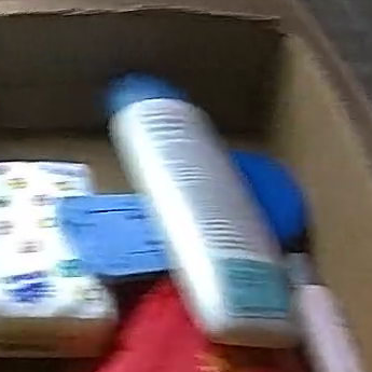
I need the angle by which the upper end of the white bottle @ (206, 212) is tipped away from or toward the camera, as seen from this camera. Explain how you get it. Ends: upper (130, 71); lower (265, 360)
Axis, lower to upper (right, down, forward): [-0.32, -0.62, 0.71]
Result: away by 46°
